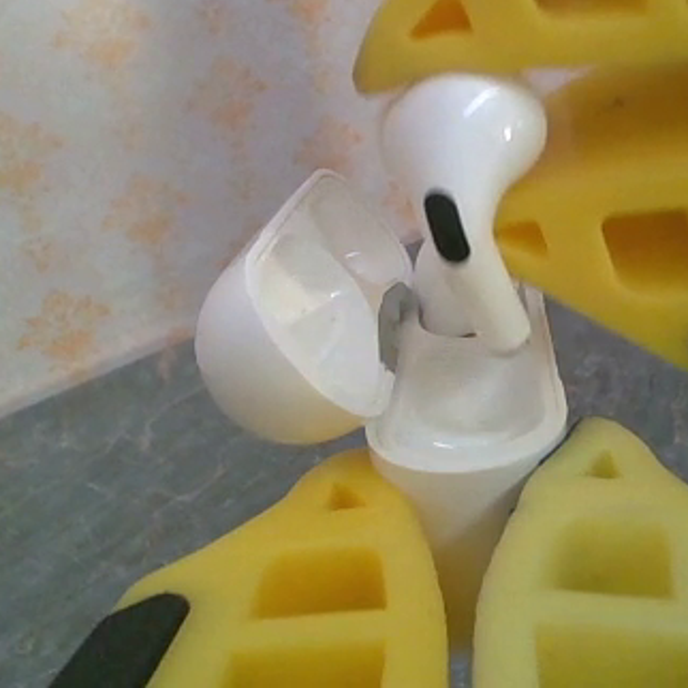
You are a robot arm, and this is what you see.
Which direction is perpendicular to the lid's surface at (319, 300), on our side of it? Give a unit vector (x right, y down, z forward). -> x=0.68, y=-0.57, z=-0.47
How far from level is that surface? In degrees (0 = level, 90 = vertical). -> 50°.
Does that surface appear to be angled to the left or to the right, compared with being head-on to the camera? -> To the right.
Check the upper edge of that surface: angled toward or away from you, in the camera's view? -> Away from me.
